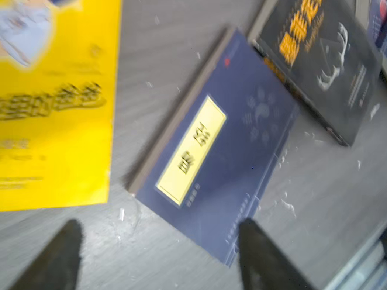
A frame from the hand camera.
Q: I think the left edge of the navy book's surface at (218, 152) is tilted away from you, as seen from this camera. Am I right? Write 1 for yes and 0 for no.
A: 0
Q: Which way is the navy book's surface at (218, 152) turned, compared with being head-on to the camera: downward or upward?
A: Downward
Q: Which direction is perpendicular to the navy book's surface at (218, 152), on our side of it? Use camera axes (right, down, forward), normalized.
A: [0.59, 0.11, -0.80]
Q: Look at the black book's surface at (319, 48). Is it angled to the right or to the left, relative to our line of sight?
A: To the right
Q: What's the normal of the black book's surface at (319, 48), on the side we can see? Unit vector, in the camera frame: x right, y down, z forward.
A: [0.53, 0.16, -0.83]
